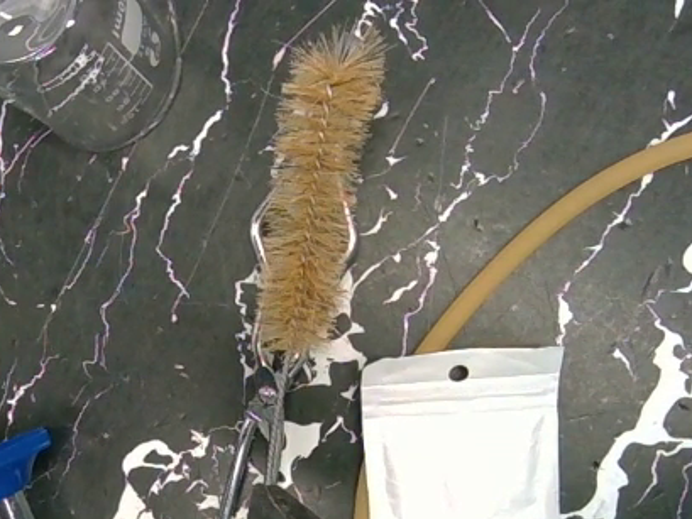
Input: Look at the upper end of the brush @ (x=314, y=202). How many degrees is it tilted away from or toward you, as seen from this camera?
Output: Toward by 1 degree
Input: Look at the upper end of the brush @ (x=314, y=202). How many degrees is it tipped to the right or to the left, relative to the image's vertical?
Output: Right by 9 degrees
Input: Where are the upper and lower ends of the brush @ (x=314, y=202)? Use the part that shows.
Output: (x=340, y=26) and (x=290, y=358)
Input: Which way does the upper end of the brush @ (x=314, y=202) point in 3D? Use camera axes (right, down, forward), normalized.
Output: (0.14, -0.99, -0.08)
